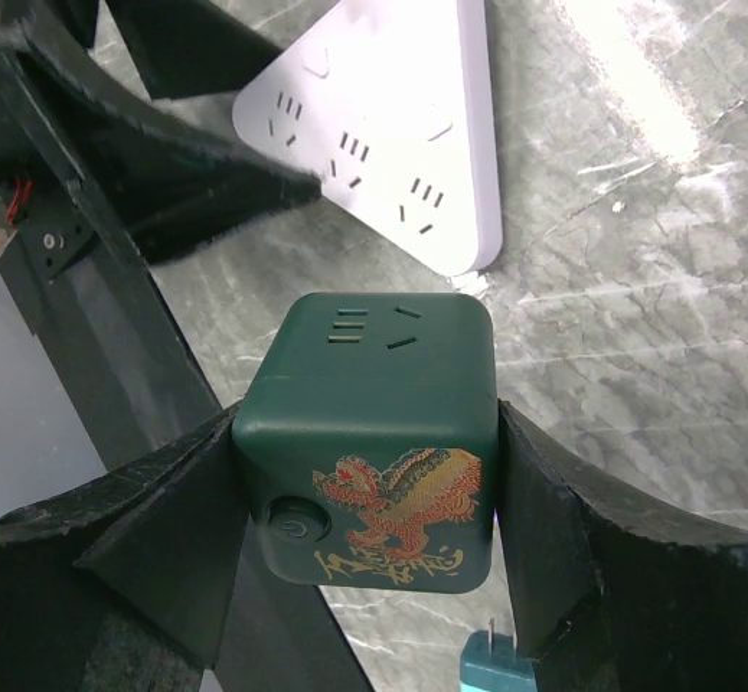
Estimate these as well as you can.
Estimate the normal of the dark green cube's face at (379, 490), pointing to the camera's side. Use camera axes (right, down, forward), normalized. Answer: (-0.12, 0.53, -0.84)
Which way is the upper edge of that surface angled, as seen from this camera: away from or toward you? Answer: Toward me.
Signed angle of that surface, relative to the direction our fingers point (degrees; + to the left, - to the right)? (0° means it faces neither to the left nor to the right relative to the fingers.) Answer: 5
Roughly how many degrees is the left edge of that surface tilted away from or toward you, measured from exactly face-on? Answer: Away from me by 9 degrees.
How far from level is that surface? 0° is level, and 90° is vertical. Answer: 29 degrees.
